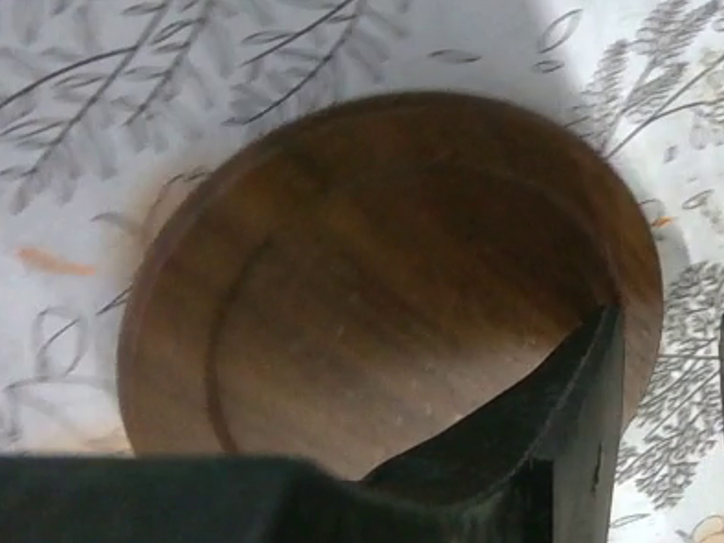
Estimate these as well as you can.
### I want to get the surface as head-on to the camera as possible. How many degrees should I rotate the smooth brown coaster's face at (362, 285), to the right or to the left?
Turn it 8° to the left.

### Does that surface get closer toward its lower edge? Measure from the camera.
Nope.

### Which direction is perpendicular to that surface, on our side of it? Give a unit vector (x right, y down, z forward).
(0.13, 0.36, -0.92)

